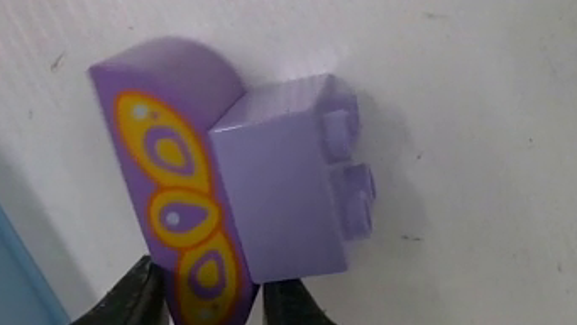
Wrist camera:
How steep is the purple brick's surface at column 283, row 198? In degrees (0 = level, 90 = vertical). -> 6 deg
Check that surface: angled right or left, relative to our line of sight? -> left
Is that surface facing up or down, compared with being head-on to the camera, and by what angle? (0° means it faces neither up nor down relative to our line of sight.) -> 22 deg down
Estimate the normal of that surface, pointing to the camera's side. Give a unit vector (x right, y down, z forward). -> [-0.12, 0.32, -0.94]
